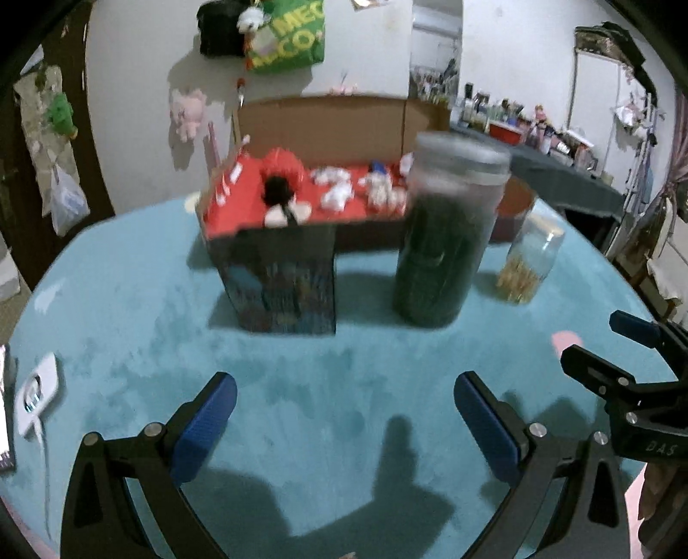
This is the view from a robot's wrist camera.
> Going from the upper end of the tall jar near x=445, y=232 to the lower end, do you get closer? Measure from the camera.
Nope
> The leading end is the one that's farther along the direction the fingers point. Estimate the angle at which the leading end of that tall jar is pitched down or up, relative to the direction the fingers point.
61 degrees down
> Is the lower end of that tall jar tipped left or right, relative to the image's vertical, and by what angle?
14 degrees left
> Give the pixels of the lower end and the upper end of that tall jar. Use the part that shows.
x=418, y=327 and x=465, y=136
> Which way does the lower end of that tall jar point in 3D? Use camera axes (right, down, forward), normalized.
[0.00, 0.76, 0.65]
